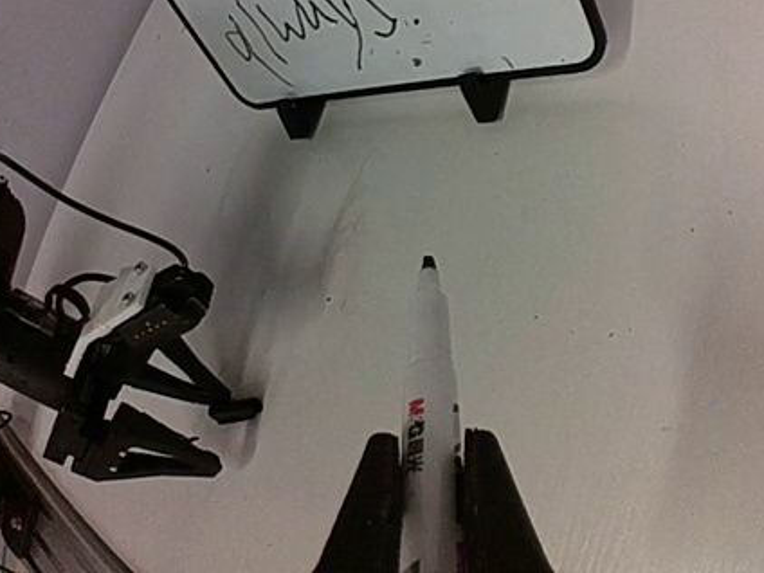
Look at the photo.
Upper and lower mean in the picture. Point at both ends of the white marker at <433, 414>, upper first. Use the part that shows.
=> <435, 256> and <430, 572>
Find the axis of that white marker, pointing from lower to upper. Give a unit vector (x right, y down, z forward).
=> (0.09, -0.56, 0.83)
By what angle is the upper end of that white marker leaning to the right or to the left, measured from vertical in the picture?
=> 1 deg to the right.
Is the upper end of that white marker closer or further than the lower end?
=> Further.
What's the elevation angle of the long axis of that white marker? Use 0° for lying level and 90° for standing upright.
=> 31 deg.
